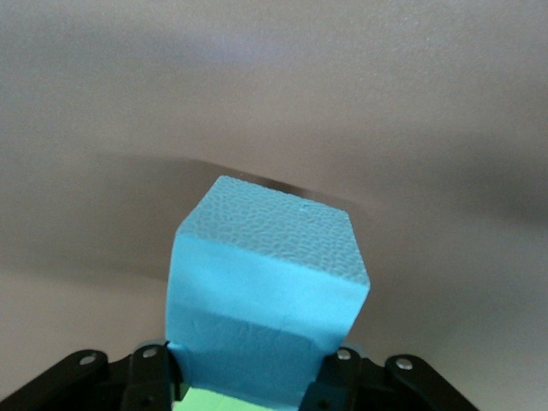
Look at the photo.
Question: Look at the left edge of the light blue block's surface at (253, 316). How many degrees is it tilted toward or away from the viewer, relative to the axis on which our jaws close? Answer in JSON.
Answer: {"direction": "away", "degrees": 4}

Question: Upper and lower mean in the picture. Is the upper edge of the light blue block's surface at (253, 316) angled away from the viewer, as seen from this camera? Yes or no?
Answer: no

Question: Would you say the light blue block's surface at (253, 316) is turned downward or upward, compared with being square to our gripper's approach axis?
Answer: down

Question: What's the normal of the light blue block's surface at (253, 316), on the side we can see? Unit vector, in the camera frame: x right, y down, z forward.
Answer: x=-0.07, y=0.37, z=-0.93

